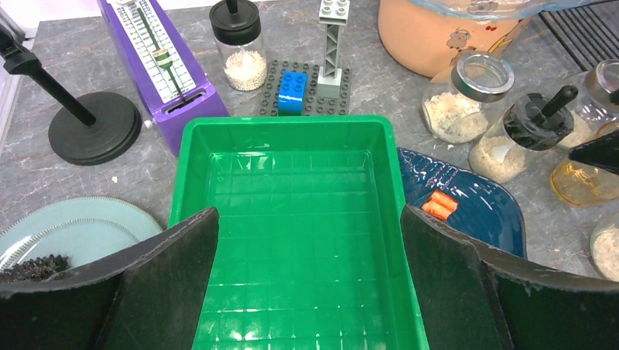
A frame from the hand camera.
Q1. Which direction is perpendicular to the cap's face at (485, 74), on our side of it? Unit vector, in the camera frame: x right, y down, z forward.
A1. (0.00, -0.43, -0.90)

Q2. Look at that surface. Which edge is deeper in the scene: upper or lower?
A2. upper

